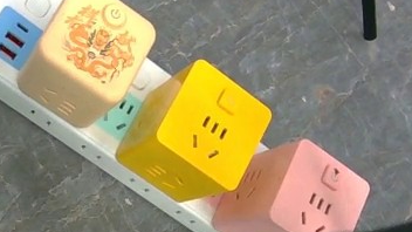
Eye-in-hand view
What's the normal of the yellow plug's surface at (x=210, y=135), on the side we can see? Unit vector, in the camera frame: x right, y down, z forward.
[0.53, -0.24, -0.81]

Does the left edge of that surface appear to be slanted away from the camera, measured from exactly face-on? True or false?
false

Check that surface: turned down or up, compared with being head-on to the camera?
up

